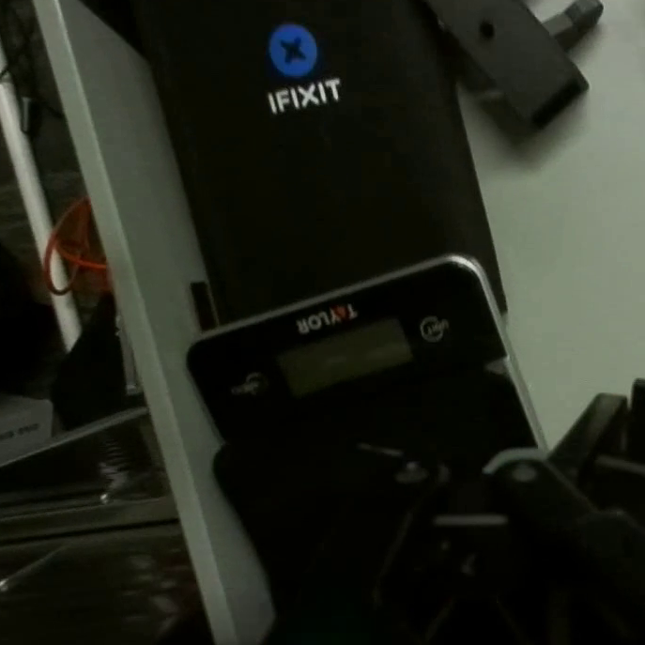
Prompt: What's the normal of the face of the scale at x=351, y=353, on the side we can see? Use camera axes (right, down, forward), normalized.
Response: (-0.39, 0.21, -0.90)

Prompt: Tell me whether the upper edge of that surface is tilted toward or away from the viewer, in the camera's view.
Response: Toward the viewer.

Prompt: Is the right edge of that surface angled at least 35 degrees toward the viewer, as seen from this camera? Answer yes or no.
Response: No.

